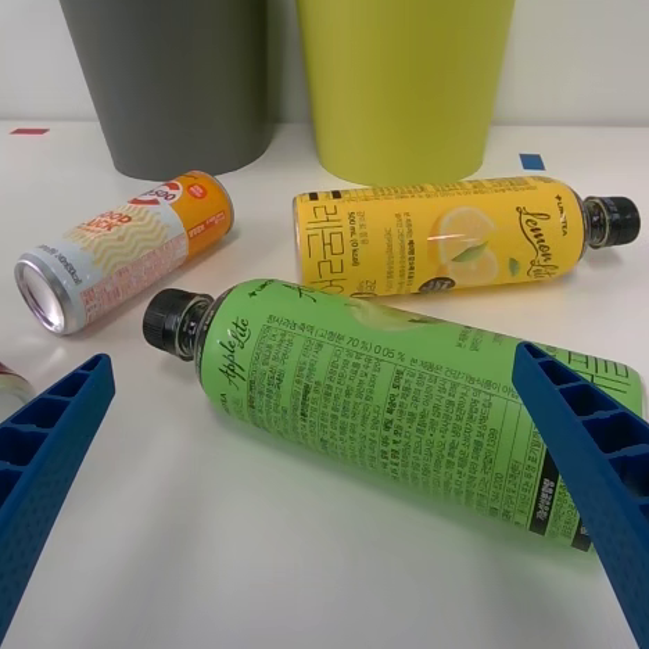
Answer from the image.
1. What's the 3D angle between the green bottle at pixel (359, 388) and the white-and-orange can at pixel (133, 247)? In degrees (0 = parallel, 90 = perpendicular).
87 degrees
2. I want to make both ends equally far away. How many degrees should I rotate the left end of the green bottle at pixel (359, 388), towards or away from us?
turn it 18 degrees towards us
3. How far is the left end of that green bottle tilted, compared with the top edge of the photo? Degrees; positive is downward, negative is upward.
-24
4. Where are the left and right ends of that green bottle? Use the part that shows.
(153, 297) and (601, 494)
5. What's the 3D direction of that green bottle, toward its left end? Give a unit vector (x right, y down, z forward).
(-0.87, -0.34, 0.36)
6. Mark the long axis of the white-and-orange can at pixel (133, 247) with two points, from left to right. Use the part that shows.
(30, 308) and (226, 192)
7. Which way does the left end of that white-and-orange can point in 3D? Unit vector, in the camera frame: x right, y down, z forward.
(-0.54, 0.56, -0.63)
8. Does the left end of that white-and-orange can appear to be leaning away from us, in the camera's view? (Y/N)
N
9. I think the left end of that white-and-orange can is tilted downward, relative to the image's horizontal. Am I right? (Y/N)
Y
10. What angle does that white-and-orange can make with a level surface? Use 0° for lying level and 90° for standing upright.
0 degrees
